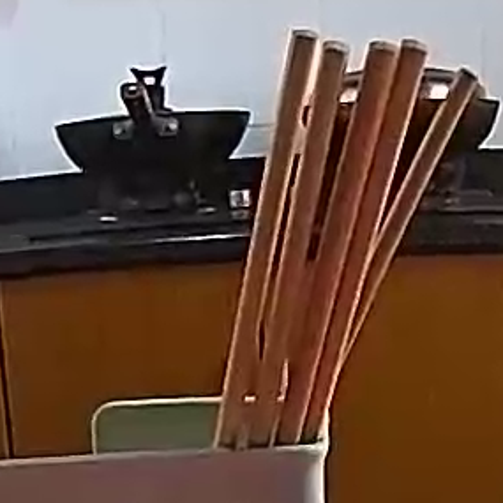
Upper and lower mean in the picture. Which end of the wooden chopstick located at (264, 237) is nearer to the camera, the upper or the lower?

the upper end

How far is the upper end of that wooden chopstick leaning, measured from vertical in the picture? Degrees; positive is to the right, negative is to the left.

11

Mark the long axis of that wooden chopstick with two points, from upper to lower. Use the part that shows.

(306, 31) and (227, 445)

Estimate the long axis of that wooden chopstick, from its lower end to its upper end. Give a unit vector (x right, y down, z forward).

x=0.15, y=-0.88, z=-0.45

